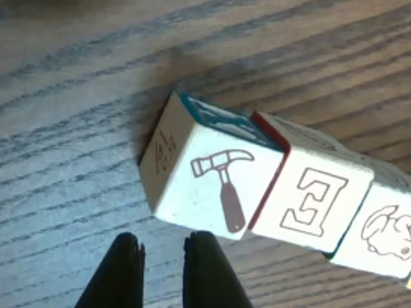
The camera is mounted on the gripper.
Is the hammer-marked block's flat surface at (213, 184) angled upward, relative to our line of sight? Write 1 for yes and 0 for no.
0
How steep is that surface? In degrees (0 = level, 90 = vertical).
1 degree
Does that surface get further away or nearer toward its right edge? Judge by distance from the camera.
further away
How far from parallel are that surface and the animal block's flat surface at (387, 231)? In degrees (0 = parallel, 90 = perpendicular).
2 degrees
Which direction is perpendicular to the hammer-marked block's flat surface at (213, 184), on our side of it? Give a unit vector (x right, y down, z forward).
[0.25, 0.44, -0.86]
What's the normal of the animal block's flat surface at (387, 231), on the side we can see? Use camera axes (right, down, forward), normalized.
[0.27, 0.42, -0.87]
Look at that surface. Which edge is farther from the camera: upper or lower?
lower
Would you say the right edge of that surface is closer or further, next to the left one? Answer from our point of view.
further
